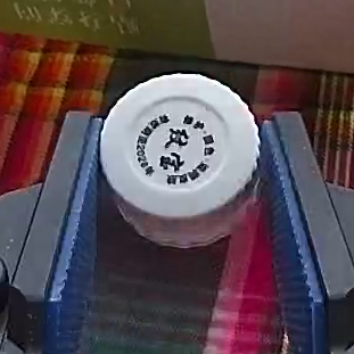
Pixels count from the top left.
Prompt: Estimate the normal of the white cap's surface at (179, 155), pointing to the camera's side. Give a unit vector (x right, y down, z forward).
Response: (-0.07, -0.36, -0.93)

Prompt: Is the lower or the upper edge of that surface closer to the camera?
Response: Lower

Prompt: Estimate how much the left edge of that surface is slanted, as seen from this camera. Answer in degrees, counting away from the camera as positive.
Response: 4

